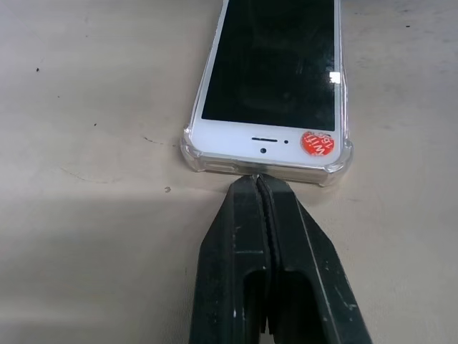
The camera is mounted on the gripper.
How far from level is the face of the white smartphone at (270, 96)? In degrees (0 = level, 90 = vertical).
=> 4°
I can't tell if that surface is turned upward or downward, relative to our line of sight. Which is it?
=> up
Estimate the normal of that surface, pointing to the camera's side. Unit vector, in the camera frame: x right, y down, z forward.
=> [-0.07, -0.44, -0.89]
